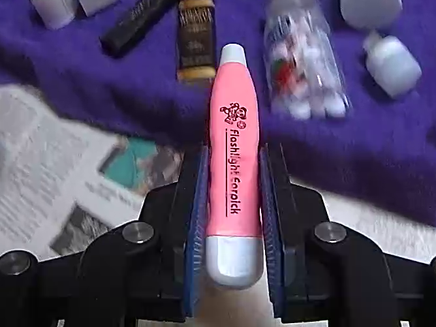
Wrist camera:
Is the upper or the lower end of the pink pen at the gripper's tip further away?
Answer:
The upper end
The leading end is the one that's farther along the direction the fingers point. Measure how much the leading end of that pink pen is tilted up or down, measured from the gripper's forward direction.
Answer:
Up by 42°
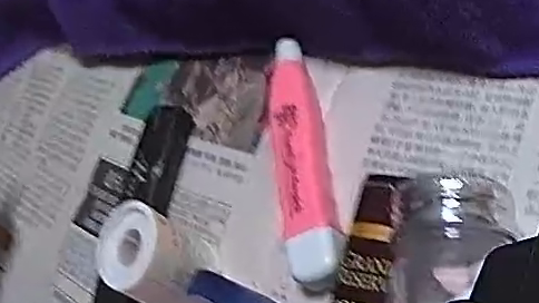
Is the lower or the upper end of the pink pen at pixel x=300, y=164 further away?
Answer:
The upper end
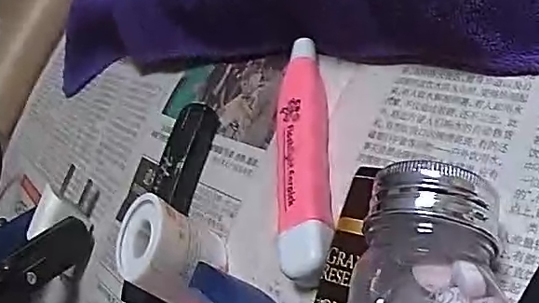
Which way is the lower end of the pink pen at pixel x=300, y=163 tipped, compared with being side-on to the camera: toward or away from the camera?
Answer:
Toward the camera
